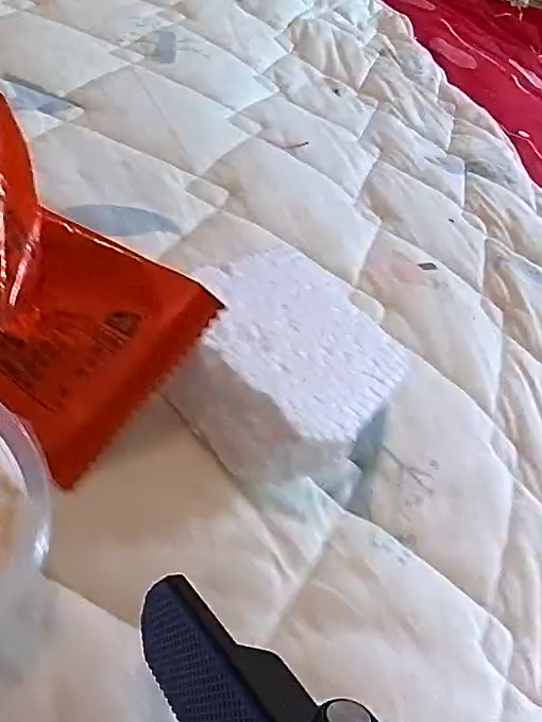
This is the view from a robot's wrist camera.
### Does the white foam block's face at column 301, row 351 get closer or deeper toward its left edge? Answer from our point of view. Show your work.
Normal (right, down, forward): [0.41, -0.66, -0.63]
Result: Closer.

